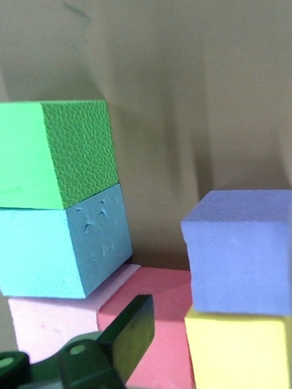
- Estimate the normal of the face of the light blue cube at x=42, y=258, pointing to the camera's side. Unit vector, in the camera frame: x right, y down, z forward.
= x=-0.43, y=0.31, z=-0.85
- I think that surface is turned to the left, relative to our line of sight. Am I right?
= Yes
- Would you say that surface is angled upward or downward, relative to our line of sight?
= Down
